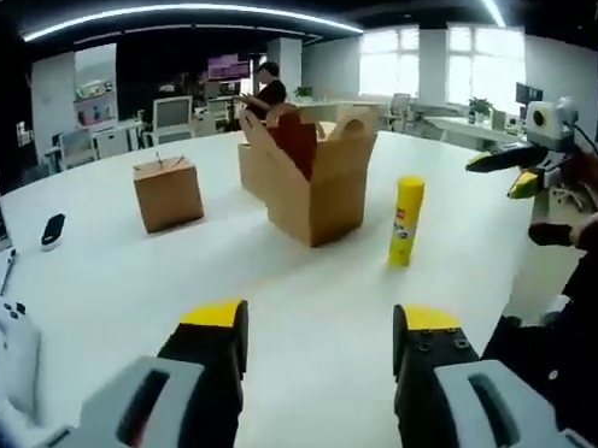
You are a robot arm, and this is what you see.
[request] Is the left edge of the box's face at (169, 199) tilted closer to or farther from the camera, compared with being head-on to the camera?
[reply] closer
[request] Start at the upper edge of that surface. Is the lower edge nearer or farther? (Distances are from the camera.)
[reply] farther
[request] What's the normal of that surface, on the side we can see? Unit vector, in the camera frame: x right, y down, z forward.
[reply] (0.60, 0.38, -0.70)
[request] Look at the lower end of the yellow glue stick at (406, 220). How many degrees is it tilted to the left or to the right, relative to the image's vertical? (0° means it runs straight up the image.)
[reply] left by 10 degrees
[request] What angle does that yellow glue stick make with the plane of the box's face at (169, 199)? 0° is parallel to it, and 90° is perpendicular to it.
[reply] 1 degree
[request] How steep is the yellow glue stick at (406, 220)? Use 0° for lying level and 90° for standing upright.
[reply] 88 degrees
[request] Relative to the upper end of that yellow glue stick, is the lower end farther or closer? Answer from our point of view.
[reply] farther
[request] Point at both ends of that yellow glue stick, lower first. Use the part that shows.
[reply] (397, 265) and (412, 176)
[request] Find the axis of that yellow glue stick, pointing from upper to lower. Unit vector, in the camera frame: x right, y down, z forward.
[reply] (0.01, 0.89, 0.46)
